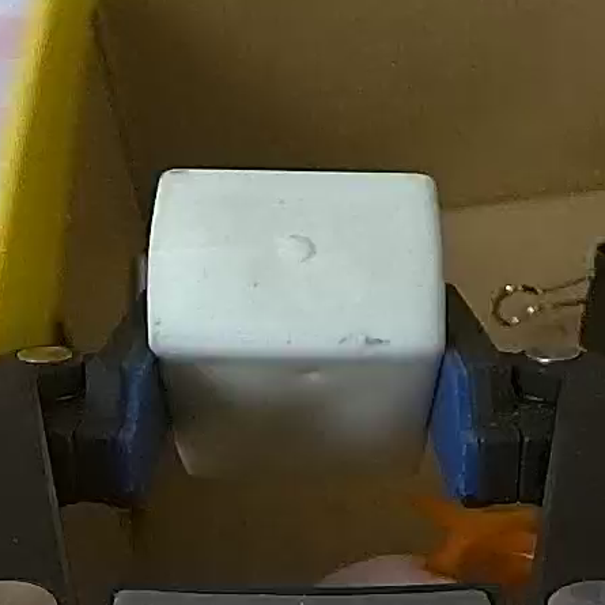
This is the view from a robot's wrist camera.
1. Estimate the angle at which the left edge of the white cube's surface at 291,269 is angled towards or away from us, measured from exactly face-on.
Away by 3°.
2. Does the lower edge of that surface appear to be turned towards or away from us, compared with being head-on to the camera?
Towards.
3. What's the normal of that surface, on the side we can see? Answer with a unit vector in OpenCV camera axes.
[-0.04, -0.47, -0.88]
